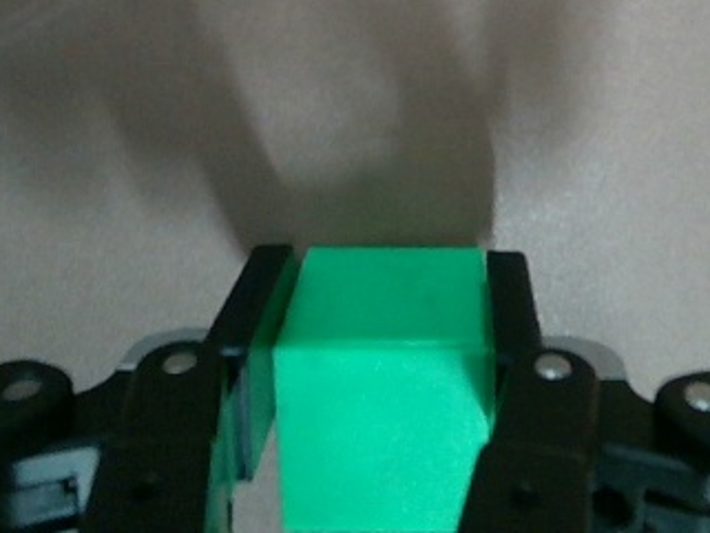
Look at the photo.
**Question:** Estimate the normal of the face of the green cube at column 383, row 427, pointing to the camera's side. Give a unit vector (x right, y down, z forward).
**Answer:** [-0.10, 0.39, -0.92]

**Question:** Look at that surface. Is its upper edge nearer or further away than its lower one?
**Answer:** Nearer

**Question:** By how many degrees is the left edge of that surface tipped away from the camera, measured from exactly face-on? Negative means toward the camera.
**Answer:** 4

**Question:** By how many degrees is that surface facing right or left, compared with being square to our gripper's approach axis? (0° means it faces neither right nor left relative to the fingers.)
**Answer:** 0 degrees

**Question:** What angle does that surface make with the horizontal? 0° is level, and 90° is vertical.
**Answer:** 8 degrees

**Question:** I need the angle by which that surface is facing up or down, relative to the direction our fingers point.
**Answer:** 1 degree down

